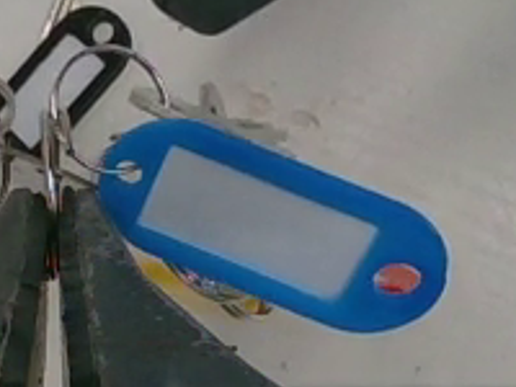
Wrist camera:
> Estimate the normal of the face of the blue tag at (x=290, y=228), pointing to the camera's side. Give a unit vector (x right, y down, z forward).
(0.07, 0.32, -0.94)
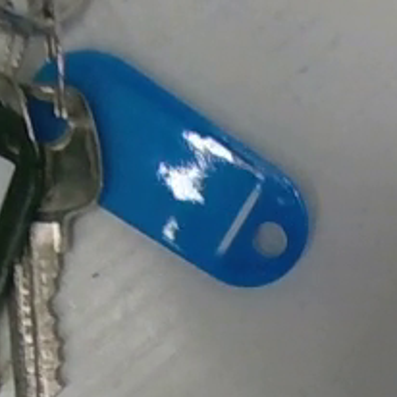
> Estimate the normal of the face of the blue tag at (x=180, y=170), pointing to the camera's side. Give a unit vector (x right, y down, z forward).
(-0.09, -0.11, -0.99)
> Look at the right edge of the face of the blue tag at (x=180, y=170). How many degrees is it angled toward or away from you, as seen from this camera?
Toward by 6 deg
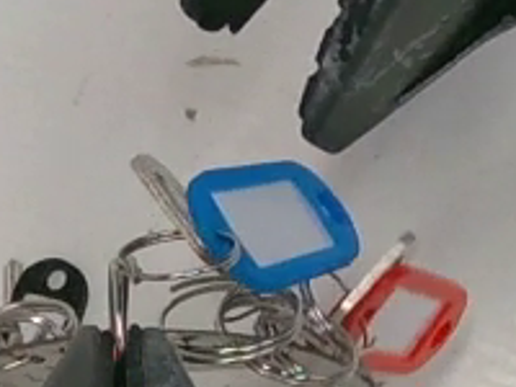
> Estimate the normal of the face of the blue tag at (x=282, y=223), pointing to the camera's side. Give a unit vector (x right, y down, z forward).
(0.47, -0.61, -0.64)
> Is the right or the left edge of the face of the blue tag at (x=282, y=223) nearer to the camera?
Left
